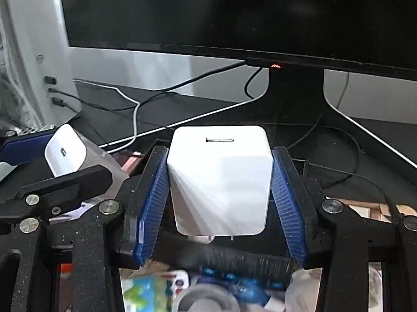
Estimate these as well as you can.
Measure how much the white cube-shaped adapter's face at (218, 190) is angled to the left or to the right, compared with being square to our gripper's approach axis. 1 deg right
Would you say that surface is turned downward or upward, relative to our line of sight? down
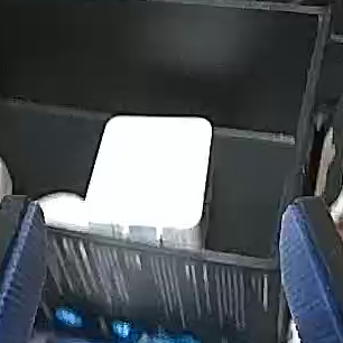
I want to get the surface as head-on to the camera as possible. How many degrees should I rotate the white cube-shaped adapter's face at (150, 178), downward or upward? turn it 41 deg down
